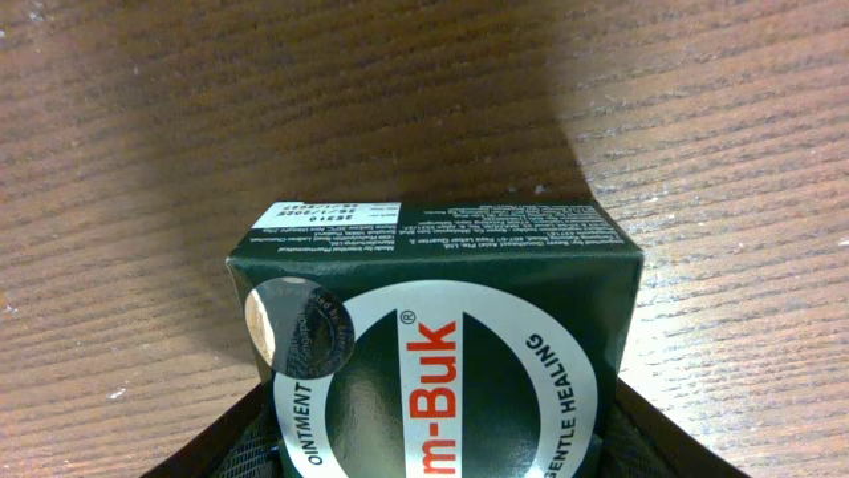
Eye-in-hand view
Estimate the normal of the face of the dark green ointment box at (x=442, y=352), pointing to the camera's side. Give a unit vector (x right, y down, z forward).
(-0.02, 0.35, -0.93)
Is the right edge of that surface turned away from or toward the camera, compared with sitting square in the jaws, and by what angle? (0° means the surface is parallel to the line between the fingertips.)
1° toward the camera
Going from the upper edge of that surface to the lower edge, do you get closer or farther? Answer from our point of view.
farther
